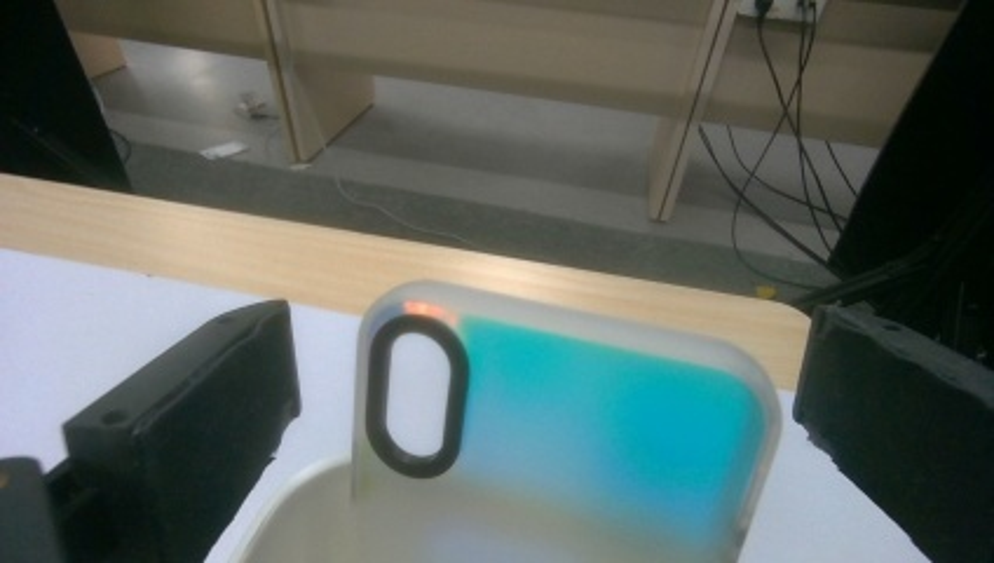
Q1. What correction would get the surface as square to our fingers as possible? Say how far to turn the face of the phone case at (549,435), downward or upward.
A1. 0°.

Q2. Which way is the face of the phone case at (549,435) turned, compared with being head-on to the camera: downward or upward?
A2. Down.

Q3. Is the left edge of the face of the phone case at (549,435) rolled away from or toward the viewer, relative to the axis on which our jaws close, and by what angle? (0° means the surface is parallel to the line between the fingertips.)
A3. Away by 11°.

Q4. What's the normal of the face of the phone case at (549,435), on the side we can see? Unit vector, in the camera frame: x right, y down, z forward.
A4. x=-0.19, y=0.30, z=-0.93

